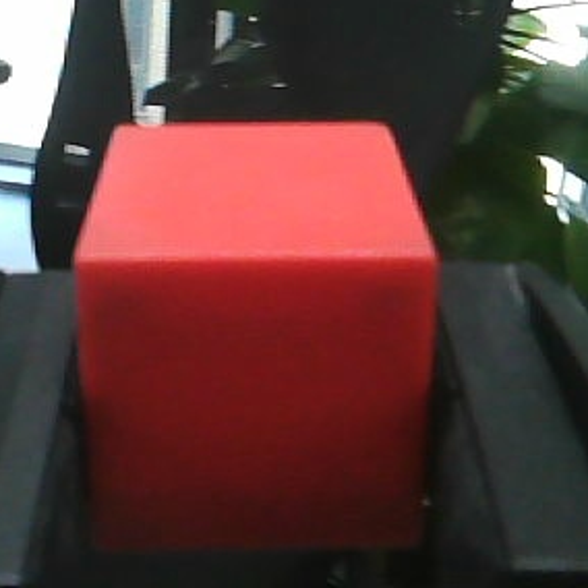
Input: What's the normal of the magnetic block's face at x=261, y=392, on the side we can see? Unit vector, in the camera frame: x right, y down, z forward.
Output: (0.08, 0.51, -0.86)
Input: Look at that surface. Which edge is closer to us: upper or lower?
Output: the upper edge
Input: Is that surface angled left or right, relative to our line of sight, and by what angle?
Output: right by 4 degrees
